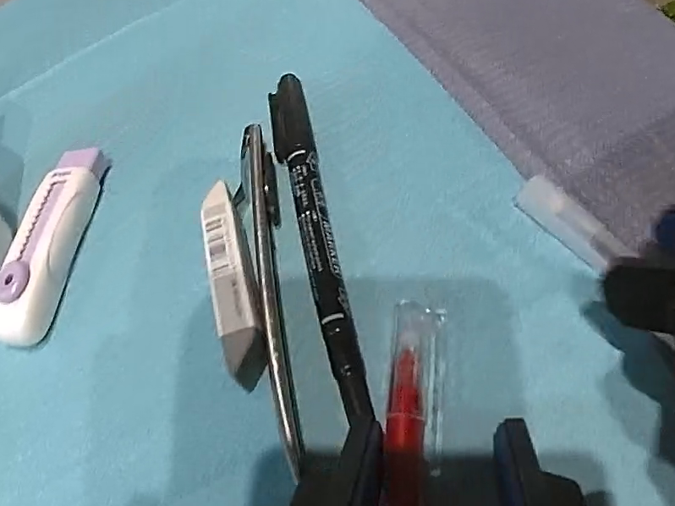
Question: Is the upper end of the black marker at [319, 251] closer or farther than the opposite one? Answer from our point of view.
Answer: farther

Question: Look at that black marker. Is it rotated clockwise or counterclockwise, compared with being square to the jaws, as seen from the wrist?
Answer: counterclockwise

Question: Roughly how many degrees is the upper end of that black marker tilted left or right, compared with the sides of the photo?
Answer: left by 13 degrees

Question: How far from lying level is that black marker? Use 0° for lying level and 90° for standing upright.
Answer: 2 degrees

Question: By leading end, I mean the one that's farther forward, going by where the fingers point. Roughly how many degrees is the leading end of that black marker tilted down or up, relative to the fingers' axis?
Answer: up by 49 degrees

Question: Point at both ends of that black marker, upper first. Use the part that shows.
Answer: [282, 75] and [364, 425]

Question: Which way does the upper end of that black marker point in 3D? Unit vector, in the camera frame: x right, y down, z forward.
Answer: [-0.21, -0.81, 0.54]

